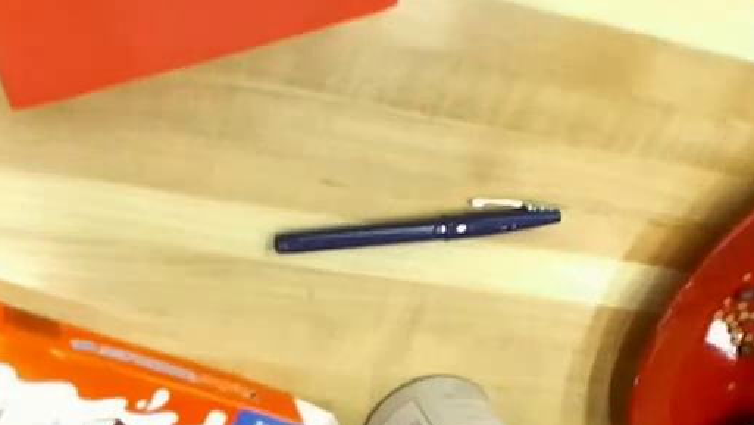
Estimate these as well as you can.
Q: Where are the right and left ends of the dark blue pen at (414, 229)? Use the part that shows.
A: (560, 210) and (274, 247)
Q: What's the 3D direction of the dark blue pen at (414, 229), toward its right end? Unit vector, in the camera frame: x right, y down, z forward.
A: x=0.92, y=-0.10, z=0.38
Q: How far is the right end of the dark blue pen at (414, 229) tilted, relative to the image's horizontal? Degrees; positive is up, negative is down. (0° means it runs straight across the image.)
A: 7
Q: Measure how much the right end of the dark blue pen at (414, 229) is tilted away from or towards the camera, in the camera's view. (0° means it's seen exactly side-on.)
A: Away by 24°.
